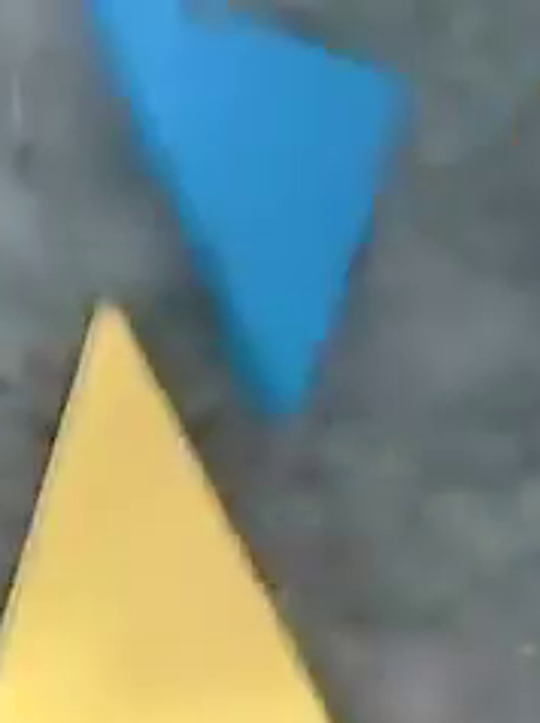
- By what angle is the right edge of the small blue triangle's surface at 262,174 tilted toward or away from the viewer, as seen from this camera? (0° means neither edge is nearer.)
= 13° away from the viewer
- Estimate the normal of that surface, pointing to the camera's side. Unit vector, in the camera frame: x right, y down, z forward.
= (0.23, 0.02, -0.97)
